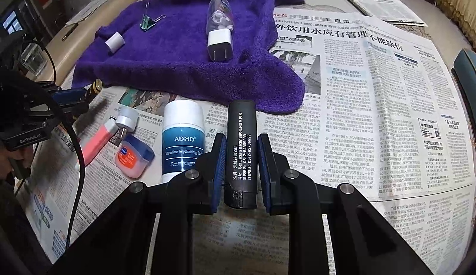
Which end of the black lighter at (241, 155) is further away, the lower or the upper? Upper
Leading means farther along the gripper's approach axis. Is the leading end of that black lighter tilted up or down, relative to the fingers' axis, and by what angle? 47° up
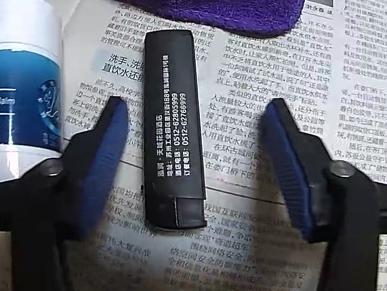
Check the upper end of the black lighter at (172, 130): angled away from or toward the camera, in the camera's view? Away
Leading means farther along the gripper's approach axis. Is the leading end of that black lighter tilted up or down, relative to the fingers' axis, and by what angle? 41° up
